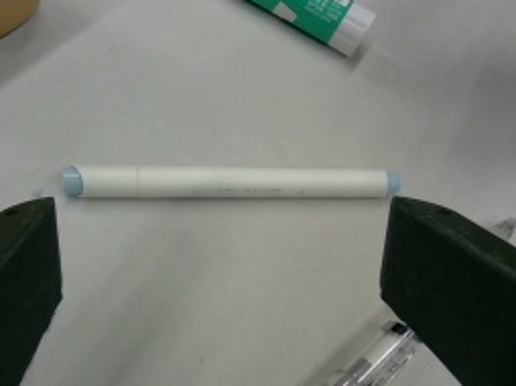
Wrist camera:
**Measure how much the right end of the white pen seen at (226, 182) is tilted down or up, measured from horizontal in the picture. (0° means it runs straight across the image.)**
0 degrees.

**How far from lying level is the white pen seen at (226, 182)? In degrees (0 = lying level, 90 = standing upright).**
0 degrees.

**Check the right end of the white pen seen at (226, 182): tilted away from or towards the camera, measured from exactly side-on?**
Away.

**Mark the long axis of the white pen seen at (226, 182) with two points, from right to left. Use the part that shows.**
(399, 183) and (63, 182)

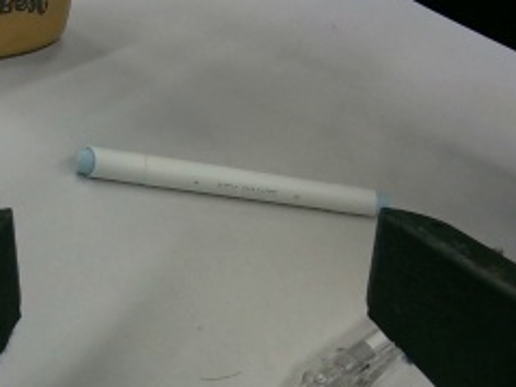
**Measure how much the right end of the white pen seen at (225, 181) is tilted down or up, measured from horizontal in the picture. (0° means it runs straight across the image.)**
Down by 8 degrees.

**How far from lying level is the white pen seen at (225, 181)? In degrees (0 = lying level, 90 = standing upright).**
1 degree.

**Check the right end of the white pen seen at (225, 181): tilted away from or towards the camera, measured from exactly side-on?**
Away.

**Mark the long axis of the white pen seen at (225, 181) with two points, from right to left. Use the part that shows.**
(387, 205) and (77, 159)

